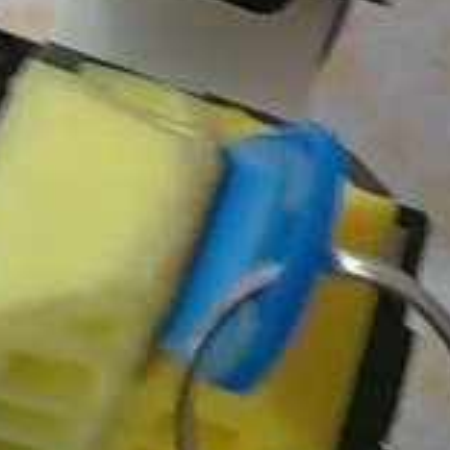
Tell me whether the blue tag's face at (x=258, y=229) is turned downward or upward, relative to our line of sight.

up

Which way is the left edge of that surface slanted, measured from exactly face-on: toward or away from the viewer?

away

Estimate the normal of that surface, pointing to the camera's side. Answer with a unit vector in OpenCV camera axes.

(-0.92, -0.33, -0.20)

